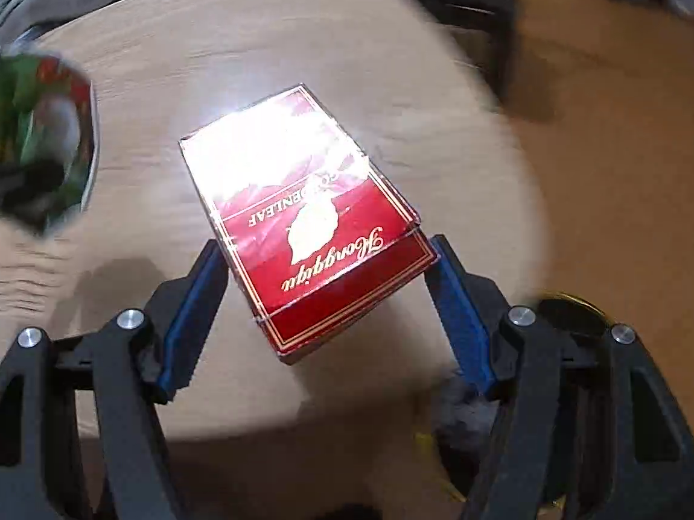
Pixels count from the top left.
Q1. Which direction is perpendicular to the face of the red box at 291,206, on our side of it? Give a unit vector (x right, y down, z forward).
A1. [-0.06, -0.36, -0.93]

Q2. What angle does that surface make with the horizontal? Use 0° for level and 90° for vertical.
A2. 2°.

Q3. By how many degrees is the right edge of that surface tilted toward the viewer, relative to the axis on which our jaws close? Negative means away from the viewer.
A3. 6

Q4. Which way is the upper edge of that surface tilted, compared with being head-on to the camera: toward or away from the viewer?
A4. Away.

